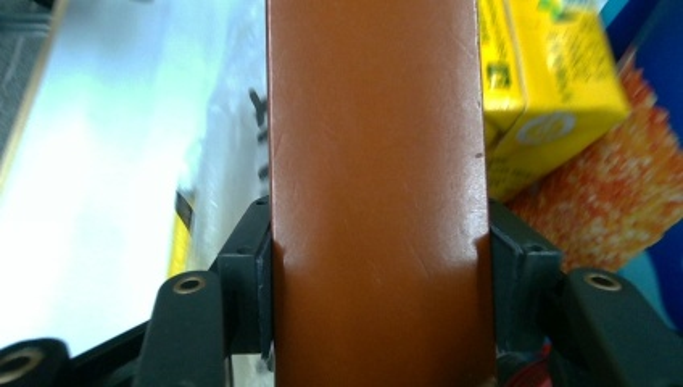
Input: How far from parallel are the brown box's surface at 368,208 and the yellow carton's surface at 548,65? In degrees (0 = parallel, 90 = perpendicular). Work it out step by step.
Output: Normal (right, down, forward): [-0.02, -0.02, -1.00]
Other normal: [0.01, -0.31, -0.95]
Result: 17°
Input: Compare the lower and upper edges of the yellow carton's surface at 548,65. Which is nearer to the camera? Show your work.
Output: Normal (right, down, forward): [0.01, -0.31, -0.95]
Result: the lower edge
